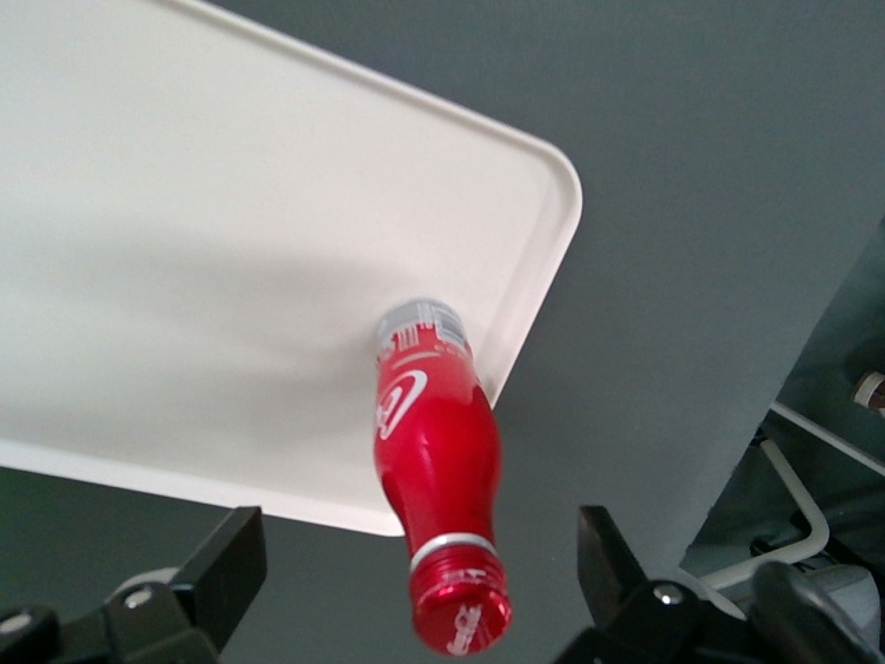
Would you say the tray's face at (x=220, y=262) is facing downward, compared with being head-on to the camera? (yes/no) Yes
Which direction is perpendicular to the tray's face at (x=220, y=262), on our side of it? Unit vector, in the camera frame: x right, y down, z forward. x=0.13, y=0.41, z=-0.91
